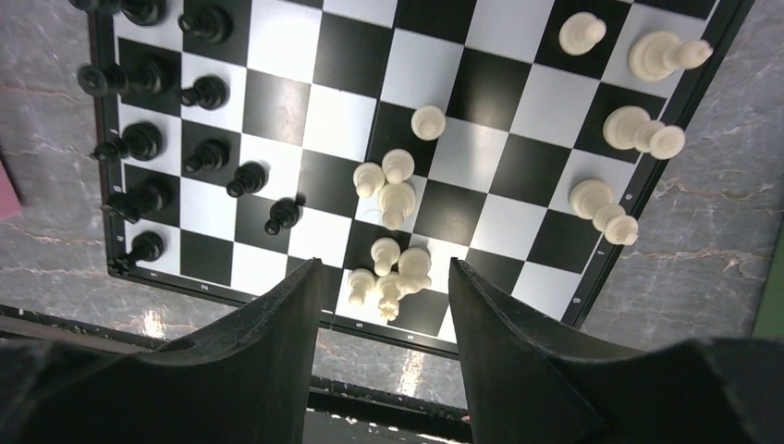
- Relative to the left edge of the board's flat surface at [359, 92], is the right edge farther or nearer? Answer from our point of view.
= nearer
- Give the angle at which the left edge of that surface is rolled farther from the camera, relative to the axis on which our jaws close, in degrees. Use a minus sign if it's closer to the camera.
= 5
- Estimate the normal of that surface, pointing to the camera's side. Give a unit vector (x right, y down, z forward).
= (-0.08, 0.39, -0.92)
